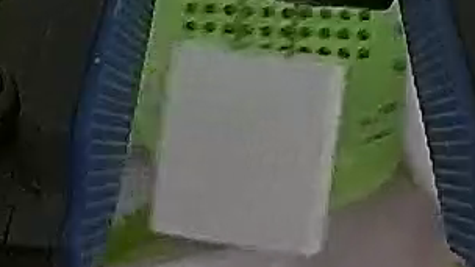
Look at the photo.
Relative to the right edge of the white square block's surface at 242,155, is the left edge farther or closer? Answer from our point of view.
farther

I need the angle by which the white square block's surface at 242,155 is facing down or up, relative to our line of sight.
10° down

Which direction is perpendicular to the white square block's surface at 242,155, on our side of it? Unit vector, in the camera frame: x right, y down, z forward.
[-0.16, 0.15, -0.98]

